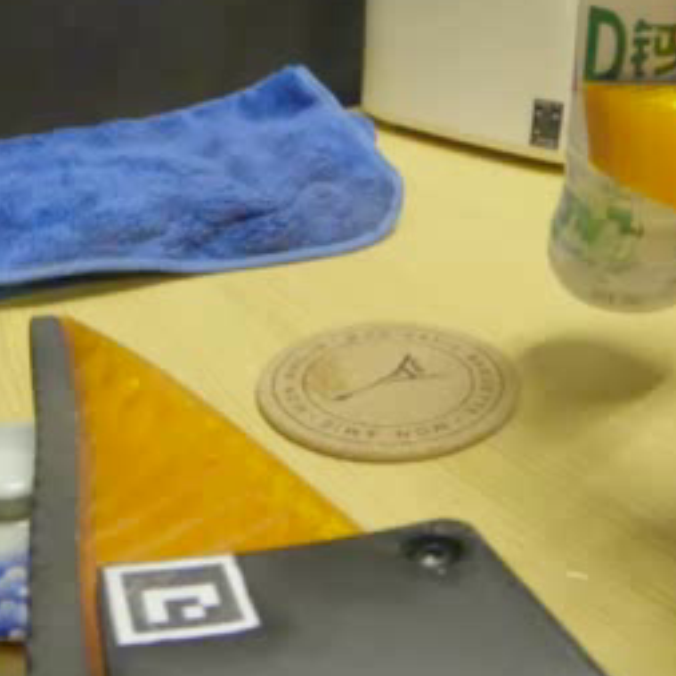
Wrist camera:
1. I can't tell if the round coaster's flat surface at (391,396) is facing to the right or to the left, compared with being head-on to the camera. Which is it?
right
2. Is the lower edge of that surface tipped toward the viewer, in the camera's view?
yes
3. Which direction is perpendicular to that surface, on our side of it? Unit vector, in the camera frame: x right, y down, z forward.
x=0.08, y=-0.84, z=-0.54
